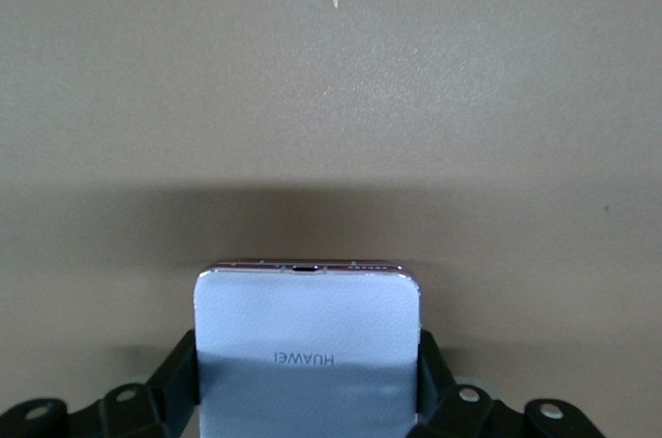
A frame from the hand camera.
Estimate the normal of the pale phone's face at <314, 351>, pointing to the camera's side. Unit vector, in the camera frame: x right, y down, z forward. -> [-0.03, 0.15, -0.99]
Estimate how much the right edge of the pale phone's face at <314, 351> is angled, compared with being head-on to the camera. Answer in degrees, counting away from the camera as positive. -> -4
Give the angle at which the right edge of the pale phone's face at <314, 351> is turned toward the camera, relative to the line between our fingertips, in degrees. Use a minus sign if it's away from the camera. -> 1
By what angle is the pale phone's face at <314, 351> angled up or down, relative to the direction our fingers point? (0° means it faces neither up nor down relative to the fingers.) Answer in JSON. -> {"direction": "none", "degrees": 0}
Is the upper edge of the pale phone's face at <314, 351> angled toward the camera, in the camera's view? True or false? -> True.
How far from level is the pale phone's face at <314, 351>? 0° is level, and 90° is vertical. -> 1°.
